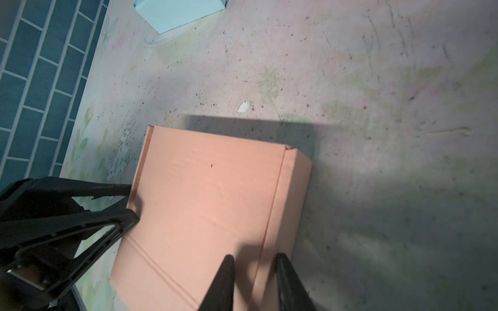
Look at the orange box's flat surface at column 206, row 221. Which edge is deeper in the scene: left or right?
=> The left edge
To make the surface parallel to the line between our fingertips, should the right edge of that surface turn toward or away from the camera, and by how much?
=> Turn it 33 degrees away from the camera
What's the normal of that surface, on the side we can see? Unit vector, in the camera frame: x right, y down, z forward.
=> [-0.55, -0.22, -0.81]
